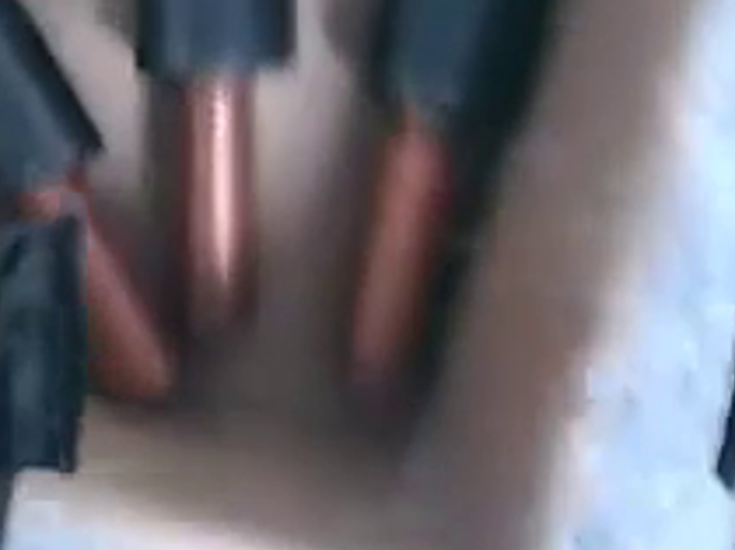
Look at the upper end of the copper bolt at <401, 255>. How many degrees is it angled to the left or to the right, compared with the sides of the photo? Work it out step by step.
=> Ends: upper <426, 115>; lower <375, 398>
Result: 10° right.
